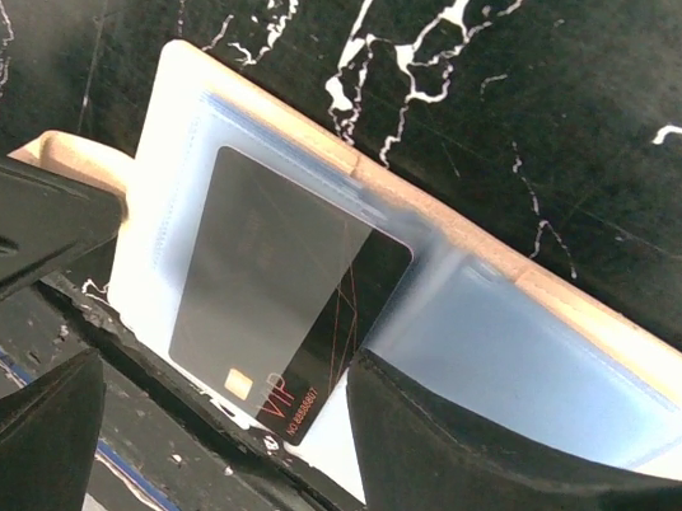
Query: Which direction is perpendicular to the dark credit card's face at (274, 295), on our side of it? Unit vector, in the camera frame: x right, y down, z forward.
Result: (-0.33, 0.42, -0.85)
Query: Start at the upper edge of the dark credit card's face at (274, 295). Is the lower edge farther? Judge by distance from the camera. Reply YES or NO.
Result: YES
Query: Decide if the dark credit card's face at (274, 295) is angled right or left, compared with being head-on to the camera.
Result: Left.
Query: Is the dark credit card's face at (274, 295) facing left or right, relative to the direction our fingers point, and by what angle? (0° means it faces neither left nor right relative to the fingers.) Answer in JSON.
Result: {"direction": "left", "degrees": 31}
